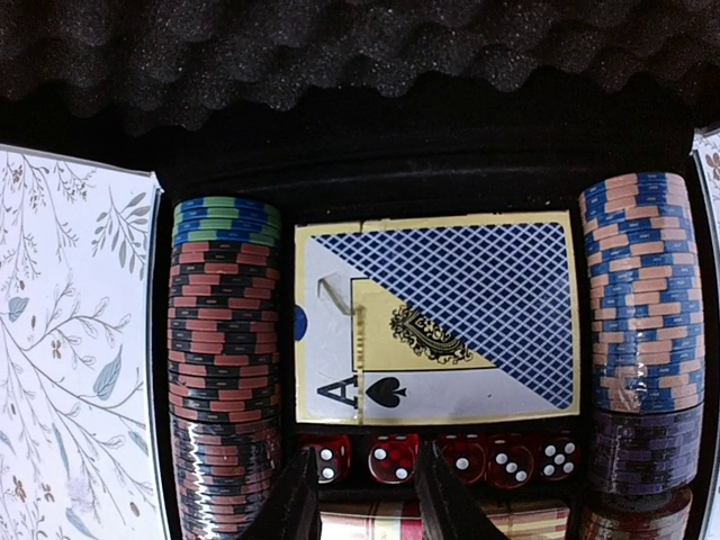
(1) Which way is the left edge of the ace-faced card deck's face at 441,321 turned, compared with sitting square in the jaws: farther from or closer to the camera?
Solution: Farther.
